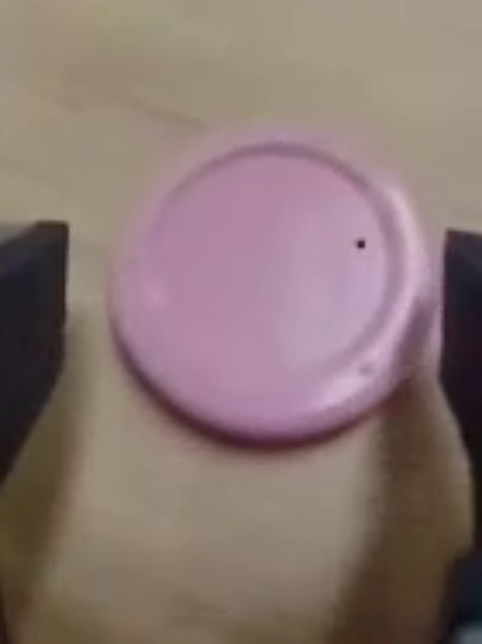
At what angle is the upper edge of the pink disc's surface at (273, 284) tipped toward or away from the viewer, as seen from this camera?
away by 15°
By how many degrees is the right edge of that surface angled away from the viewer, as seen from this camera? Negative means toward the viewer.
-1
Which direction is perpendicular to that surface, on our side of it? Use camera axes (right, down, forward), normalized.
(-0.07, -0.20, -0.98)
